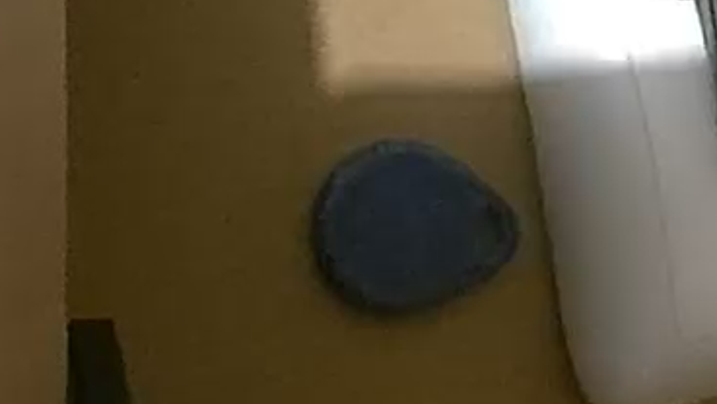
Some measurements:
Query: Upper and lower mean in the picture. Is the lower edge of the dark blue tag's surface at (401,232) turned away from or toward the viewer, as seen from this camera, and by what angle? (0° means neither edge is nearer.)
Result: Away by 1°.
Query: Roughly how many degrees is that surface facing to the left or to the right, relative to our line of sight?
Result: Right by 19°.
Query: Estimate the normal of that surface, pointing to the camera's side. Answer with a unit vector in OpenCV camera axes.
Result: (0.30, -0.01, -0.96)
